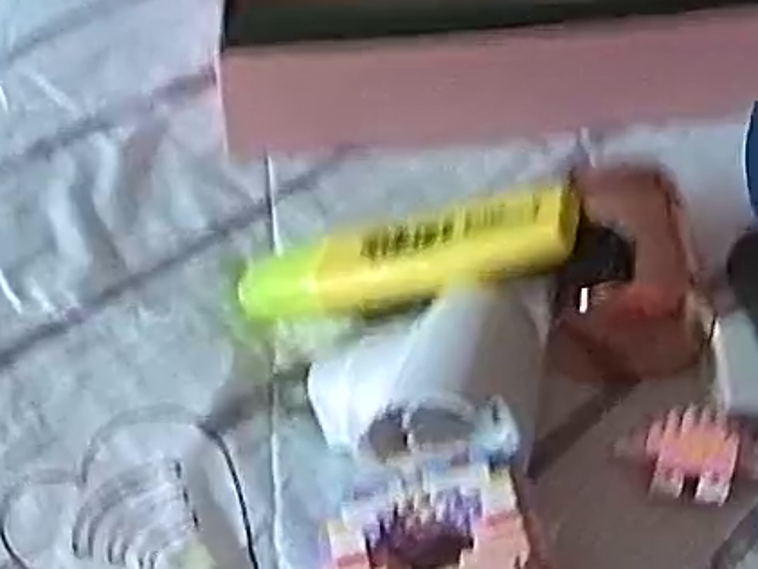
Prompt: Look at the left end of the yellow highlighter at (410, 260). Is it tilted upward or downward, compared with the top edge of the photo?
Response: down

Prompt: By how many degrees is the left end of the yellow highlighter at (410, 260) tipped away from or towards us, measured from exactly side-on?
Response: 26° away

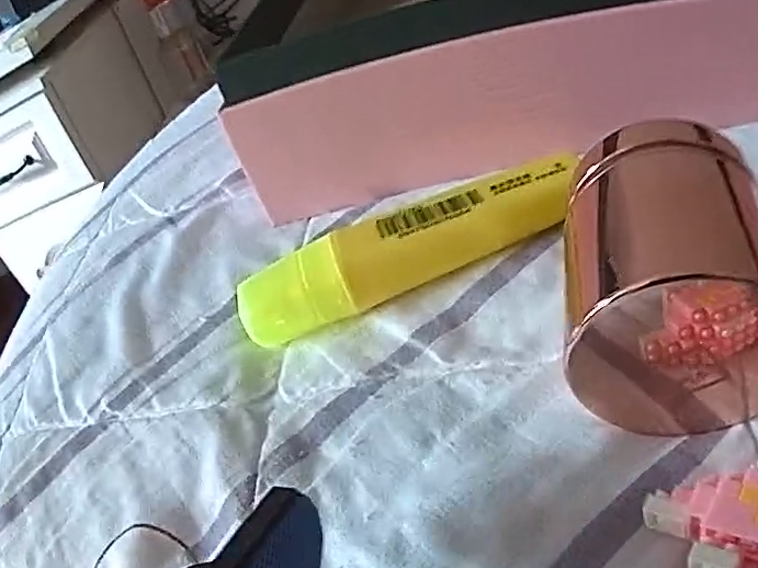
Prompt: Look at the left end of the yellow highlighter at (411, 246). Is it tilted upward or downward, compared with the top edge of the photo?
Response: down

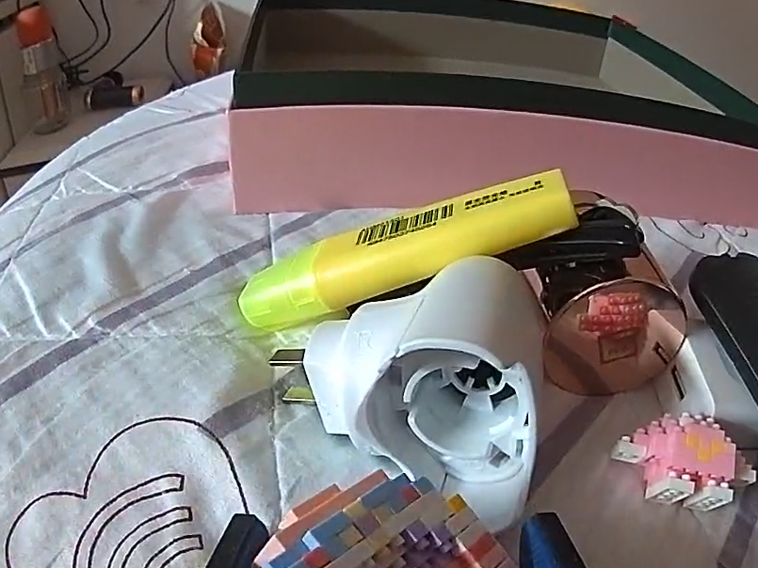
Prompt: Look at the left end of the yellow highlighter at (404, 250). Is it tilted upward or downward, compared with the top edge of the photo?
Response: down

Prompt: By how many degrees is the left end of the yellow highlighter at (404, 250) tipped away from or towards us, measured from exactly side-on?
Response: 16° away

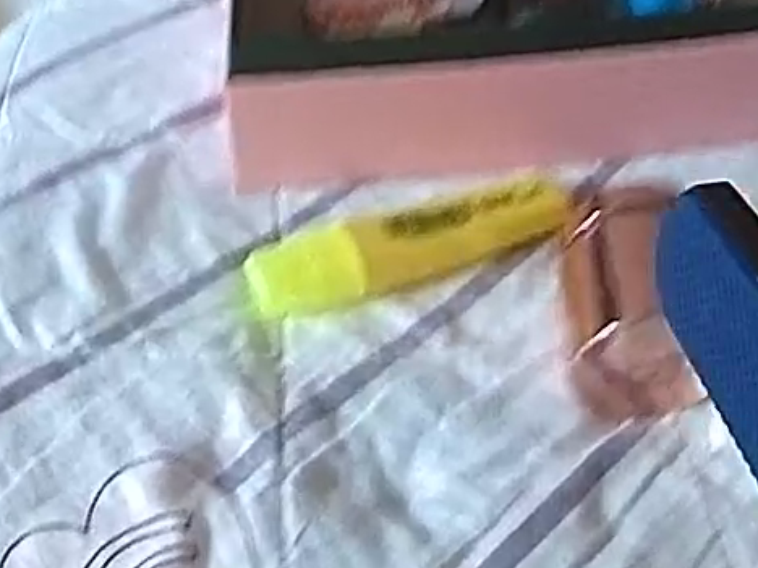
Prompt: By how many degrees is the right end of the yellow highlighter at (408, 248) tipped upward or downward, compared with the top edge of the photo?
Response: 17° up

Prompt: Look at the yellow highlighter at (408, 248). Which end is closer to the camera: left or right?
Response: left

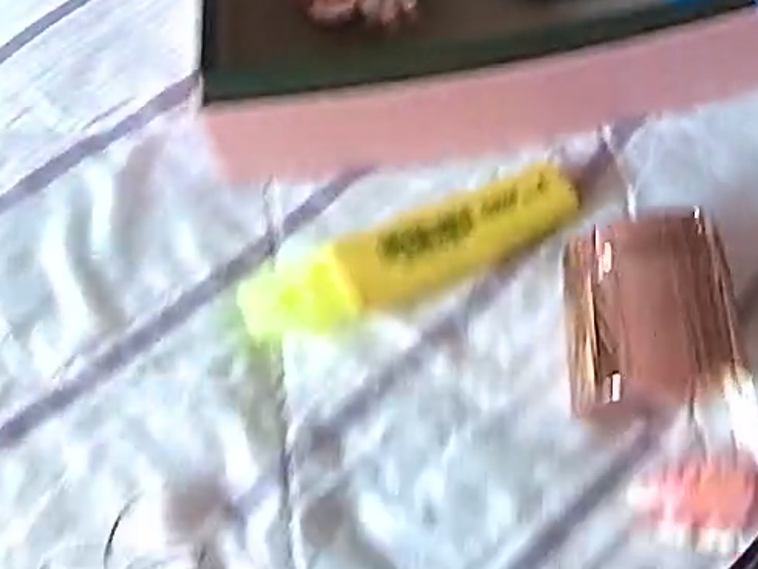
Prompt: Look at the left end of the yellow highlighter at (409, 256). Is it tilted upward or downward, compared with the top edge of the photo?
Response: down

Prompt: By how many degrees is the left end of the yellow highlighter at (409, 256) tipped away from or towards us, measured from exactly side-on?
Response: 12° towards

